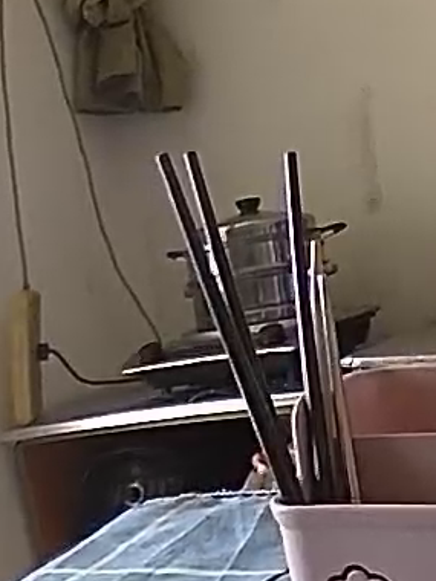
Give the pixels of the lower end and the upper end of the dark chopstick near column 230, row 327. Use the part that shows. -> column 298, row 504 and column 165, row 150
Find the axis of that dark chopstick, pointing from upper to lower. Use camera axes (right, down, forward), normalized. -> (0.36, 0.93, -0.07)
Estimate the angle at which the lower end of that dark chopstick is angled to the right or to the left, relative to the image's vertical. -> 21° to the right.
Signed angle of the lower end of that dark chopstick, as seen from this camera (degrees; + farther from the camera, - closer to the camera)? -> -1
